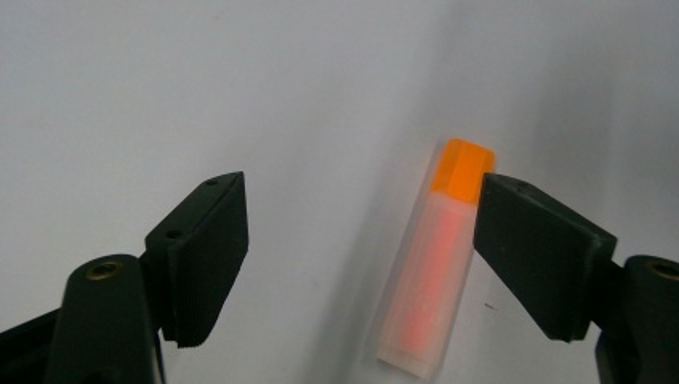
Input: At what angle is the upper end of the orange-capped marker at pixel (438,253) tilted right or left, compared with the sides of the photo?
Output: 15° right
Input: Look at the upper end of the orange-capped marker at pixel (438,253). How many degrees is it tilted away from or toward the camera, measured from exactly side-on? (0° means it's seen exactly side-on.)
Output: 13° away from the camera
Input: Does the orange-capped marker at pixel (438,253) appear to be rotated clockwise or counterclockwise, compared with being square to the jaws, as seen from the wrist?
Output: Clockwise
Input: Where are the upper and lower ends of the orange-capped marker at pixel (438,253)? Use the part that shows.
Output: (467,141) and (407,371)
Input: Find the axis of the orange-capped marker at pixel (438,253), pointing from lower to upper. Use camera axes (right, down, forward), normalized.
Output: x=0.33, y=-0.90, z=0.29
